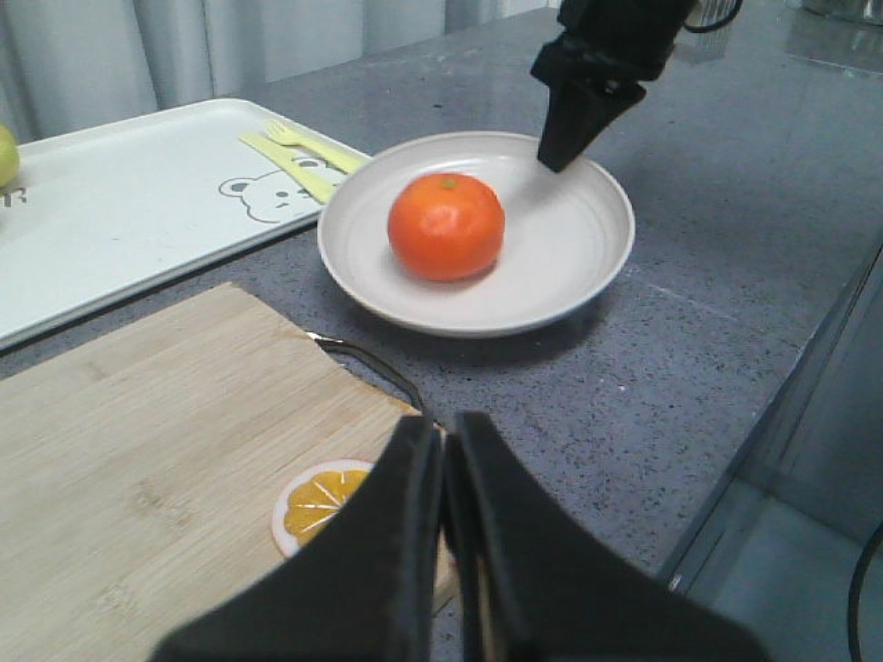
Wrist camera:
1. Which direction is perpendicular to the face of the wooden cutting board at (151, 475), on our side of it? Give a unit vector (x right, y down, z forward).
x=0.03, y=-0.78, z=-0.62
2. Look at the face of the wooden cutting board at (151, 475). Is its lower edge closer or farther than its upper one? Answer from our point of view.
closer
